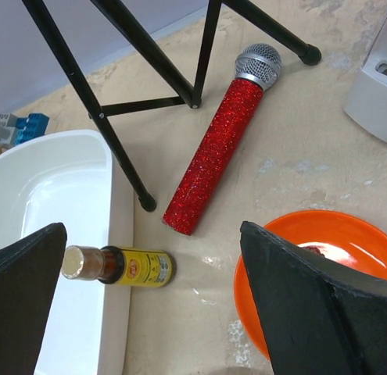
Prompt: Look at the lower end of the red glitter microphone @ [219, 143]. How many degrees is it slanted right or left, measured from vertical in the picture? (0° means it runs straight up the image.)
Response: left by 27°

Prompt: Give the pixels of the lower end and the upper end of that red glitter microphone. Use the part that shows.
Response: [175, 229] and [269, 45]

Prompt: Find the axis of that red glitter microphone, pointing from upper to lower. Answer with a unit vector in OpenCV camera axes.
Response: (-0.45, 0.89, -0.01)

